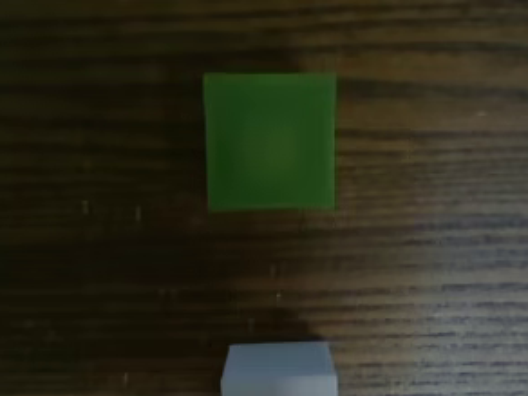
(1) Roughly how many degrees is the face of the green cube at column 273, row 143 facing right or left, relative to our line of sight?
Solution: 0°
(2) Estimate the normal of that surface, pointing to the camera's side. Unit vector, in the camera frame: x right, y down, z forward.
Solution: (-0.01, 0.05, -1.00)
